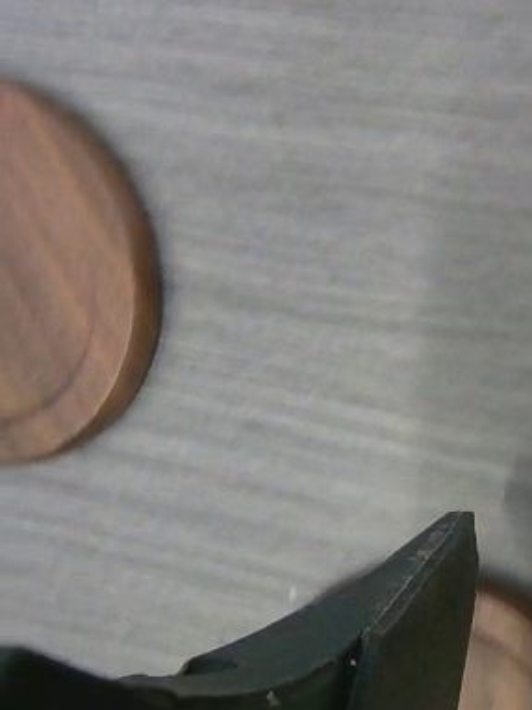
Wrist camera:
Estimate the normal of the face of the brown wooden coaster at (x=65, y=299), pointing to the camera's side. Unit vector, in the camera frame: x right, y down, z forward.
[-0.56, 0.05, -0.83]
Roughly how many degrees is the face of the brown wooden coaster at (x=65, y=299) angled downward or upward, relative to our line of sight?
0°
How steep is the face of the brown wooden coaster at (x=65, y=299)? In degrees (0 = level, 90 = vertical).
1°
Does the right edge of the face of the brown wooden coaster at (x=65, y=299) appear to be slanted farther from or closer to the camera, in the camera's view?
closer
